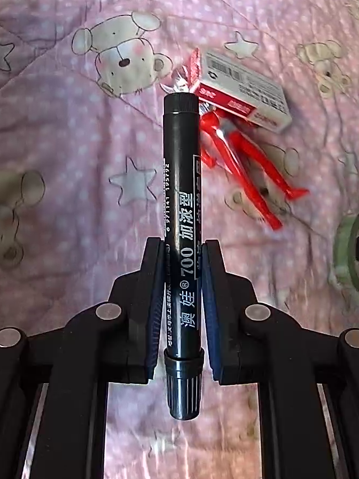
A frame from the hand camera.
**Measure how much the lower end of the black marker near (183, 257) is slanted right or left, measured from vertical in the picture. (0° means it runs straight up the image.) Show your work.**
Ends: lower (187, 419); upper (179, 92)
Result: 1° right

